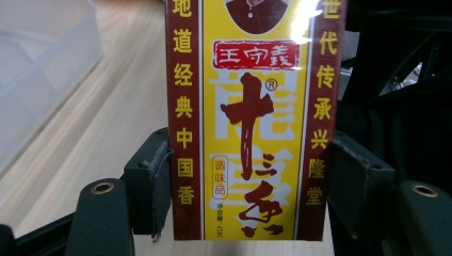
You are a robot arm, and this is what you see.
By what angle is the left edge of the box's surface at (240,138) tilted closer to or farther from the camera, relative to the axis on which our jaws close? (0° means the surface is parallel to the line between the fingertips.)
farther by 1°
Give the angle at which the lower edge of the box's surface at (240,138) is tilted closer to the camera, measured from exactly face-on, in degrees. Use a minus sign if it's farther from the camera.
-15
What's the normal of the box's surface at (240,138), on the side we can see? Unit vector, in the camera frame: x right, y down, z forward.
[-0.02, 0.22, -0.98]
